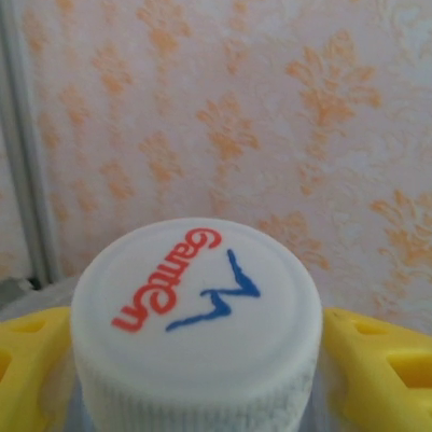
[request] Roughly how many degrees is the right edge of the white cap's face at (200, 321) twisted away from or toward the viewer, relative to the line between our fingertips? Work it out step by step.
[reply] Normal (right, down, forward): x=0.00, y=-0.77, z=-0.64
Line between the fingertips: x=1.00, y=0.00, z=0.04
Result: 1 degree toward.
